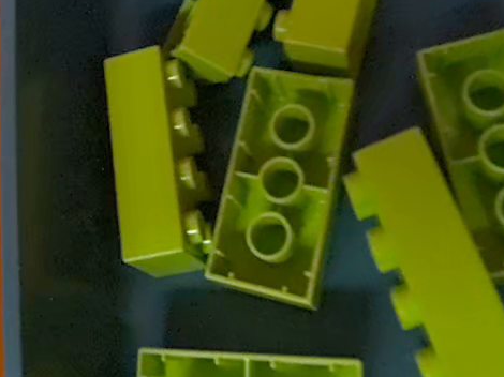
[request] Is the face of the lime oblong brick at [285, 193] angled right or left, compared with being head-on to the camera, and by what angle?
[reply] Left by 9 degrees
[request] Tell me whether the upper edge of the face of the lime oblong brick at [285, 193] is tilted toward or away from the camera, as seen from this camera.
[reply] Away
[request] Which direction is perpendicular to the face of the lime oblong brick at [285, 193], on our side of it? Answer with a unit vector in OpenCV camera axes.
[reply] (-0.20, -0.22, -0.96)
